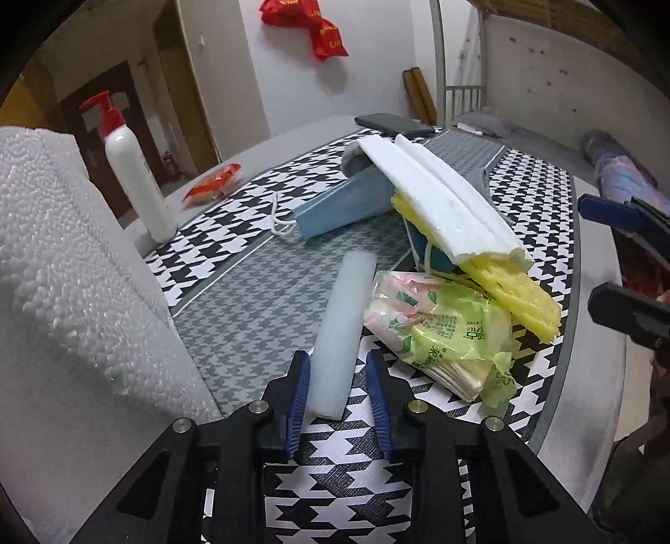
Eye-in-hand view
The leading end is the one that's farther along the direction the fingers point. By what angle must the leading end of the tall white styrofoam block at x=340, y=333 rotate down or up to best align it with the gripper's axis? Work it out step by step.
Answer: Ends: upper x=359, y=249; lower x=320, y=416
Axis, lower to upper (right, down, forward): x=0.21, y=-0.75, z=0.63
Fingers: x=0.00, y=-0.19, z=0.98
Result: turn it 39° down
